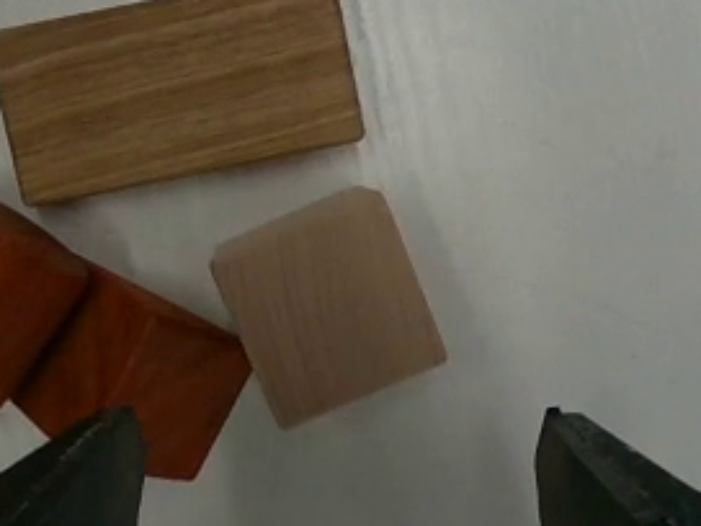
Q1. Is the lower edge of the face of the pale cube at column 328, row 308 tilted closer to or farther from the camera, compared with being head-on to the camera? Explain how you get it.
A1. Normal (right, down, forward): x=0.09, y=0.11, z=-0.99
Result: farther

